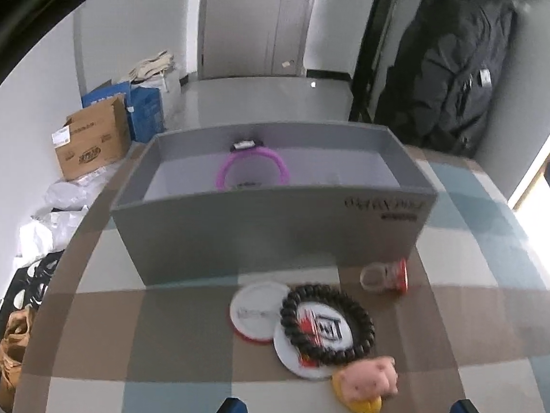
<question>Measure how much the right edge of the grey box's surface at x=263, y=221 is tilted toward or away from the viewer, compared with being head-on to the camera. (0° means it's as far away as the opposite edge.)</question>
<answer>away by 3°</answer>
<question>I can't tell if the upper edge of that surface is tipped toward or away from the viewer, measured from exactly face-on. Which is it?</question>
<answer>toward</answer>
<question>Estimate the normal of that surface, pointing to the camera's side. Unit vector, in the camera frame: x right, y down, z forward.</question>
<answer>x=0.06, y=0.59, z=-0.80</answer>
